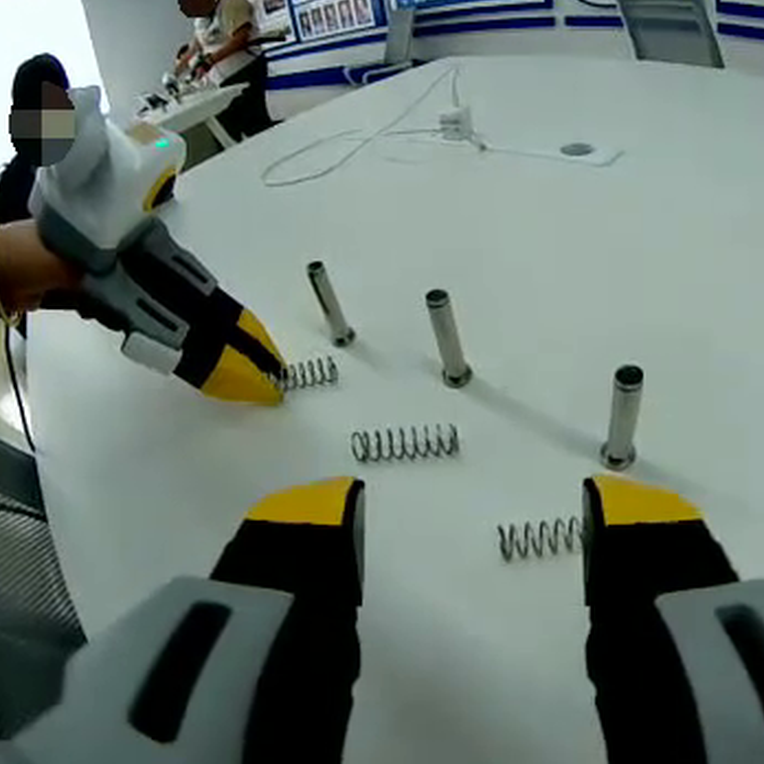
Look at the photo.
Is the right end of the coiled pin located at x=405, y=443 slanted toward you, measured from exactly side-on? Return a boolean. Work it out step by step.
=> Ends: right x=459, y=439; left x=352, y=447
Axis, left to right (right, down, forward): [0.96, -0.10, -0.26]
Result: true
